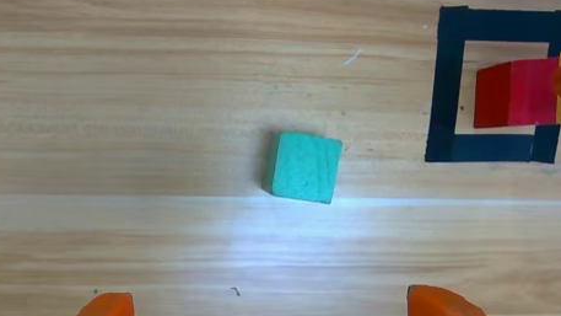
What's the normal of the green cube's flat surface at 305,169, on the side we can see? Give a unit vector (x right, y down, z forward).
x=0.18, y=0.01, z=-0.98

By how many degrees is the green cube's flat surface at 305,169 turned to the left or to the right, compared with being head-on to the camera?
To the right by 13 degrees.

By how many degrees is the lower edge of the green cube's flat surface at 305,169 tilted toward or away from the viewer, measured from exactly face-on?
Away from the viewer by 2 degrees.

